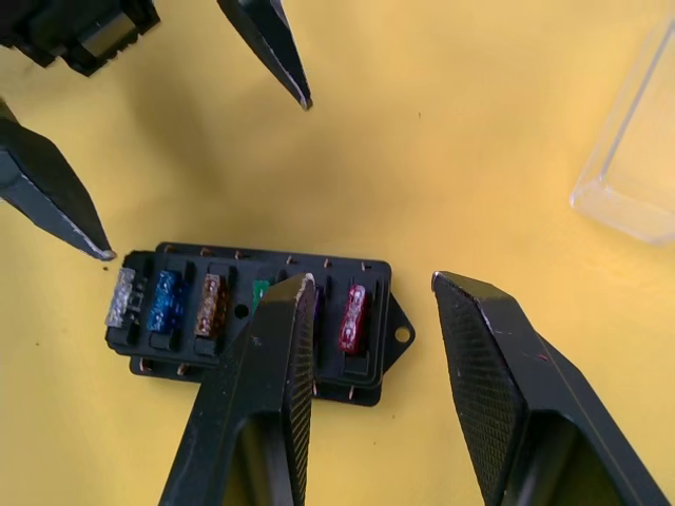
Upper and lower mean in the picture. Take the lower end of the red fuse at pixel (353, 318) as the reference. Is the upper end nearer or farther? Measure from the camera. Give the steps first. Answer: Ends: upper (360, 285); lower (346, 352)
Axis, lower to upper (right, down, forward): x=0.20, y=-0.94, z=0.28
Result: Farther
